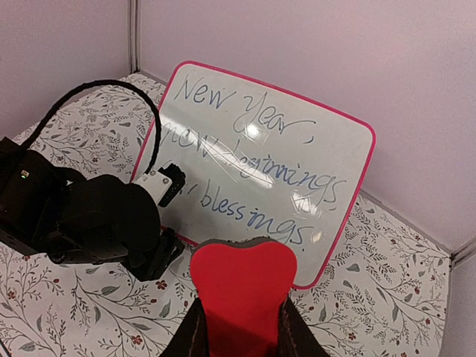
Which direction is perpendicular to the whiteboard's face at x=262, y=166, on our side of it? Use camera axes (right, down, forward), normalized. [-0.16, 0.00, -0.99]
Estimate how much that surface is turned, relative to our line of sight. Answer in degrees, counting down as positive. -3
